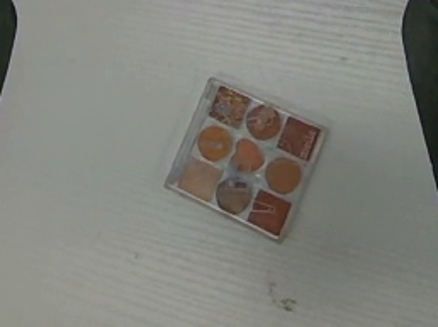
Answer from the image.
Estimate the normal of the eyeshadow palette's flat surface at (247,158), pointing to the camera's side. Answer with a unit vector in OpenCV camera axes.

(-0.21, 0.10, -0.97)

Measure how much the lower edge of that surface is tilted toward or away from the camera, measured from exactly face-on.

5° away.

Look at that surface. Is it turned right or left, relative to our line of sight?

Left.

